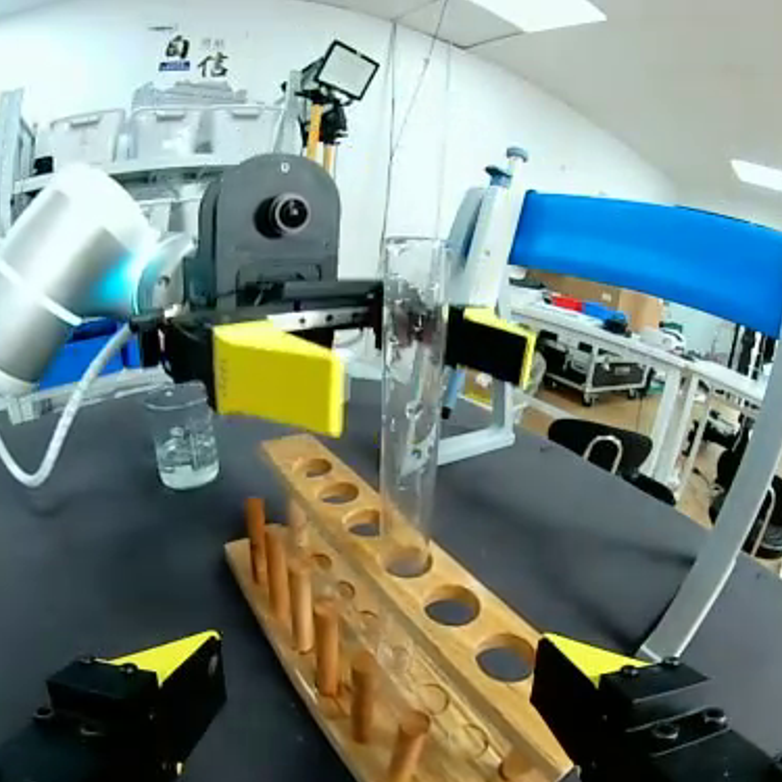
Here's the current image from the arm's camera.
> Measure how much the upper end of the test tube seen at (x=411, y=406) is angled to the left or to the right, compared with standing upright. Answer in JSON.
{"direction": "left", "degrees": 2}
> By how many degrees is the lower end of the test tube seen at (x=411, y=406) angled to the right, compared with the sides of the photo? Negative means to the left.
-2
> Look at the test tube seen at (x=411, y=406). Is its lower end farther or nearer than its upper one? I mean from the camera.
farther
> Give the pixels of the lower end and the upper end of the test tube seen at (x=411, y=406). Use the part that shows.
(x=403, y=576) and (x=417, y=238)
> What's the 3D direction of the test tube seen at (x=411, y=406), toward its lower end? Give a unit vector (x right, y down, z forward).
(-0.02, 0.94, 0.33)
